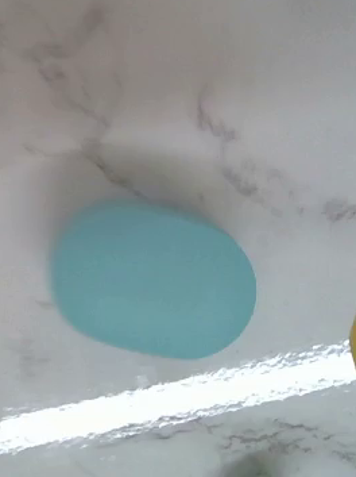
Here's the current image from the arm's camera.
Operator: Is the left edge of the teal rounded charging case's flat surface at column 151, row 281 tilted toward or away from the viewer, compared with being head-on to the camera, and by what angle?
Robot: Toward by 7 deg.
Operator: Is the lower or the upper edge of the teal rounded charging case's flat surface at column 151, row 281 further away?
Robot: Lower.
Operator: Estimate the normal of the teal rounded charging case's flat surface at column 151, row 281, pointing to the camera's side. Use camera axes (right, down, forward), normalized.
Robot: x=0.17, y=0.24, z=-0.95
